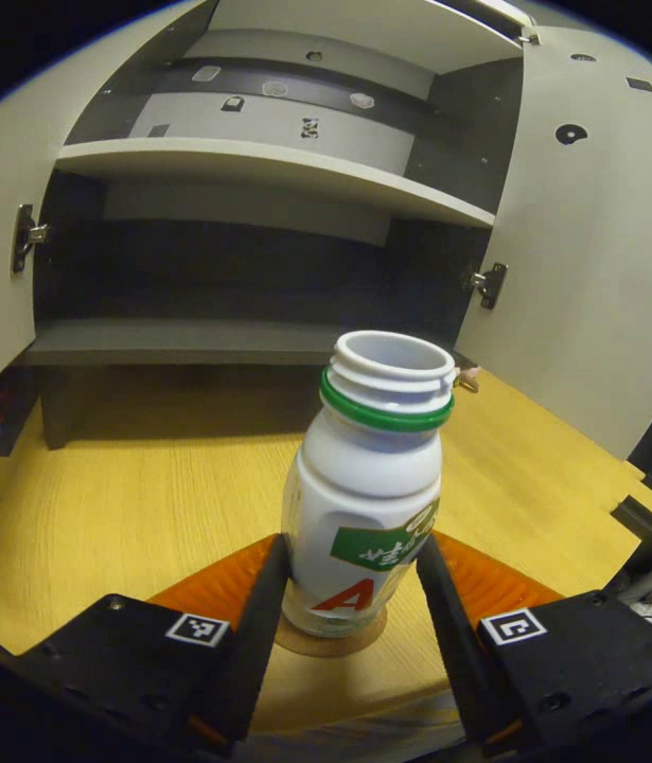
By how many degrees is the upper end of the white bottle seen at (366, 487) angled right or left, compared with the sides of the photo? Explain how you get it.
Ends: upper (398, 333); lower (328, 637)
Result: Right by 13°
